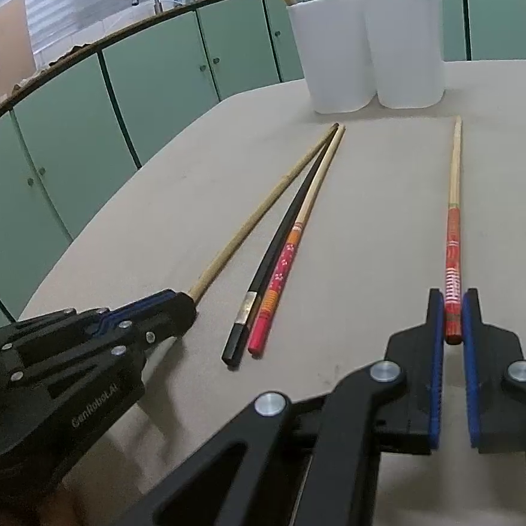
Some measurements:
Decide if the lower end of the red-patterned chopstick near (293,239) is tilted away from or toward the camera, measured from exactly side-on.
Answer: toward
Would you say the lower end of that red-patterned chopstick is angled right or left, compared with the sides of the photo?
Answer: left
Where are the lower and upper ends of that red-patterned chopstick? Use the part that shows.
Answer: (253,356) and (343,125)
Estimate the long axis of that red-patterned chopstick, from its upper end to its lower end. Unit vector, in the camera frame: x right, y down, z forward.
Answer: [-0.32, 0.70, -0.64]
